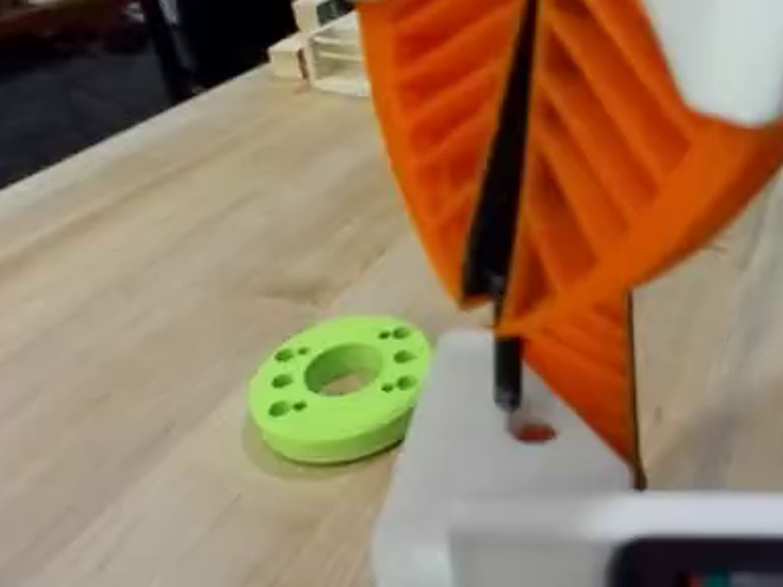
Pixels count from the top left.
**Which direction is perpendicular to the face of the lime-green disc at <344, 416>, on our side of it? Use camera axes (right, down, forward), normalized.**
x=-0.17, y=-0.78, z=-0.60

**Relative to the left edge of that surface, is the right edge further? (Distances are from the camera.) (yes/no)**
No

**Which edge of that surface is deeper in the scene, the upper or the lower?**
The upper edge

